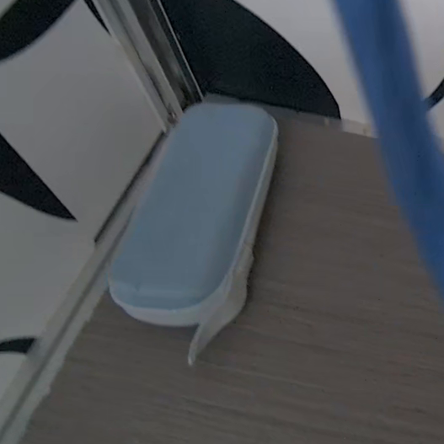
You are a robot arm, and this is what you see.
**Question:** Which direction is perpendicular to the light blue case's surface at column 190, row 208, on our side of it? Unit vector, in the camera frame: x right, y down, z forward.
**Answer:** x=-0.29, y=-0.60, z=-0.74

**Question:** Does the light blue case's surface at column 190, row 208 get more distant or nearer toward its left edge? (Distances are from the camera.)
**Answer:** more distant

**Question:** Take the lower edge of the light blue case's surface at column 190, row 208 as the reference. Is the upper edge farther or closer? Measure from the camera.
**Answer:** farther

